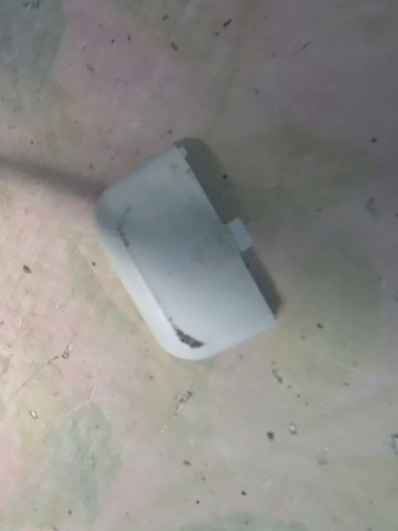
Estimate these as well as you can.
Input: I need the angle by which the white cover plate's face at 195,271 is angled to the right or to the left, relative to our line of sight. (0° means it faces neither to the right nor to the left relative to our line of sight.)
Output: 10° to the right
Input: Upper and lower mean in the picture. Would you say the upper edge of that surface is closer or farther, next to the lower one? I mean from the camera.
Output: closer
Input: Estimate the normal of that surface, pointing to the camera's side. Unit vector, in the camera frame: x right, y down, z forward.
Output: x=0.17, y=0.27, z=-0.95
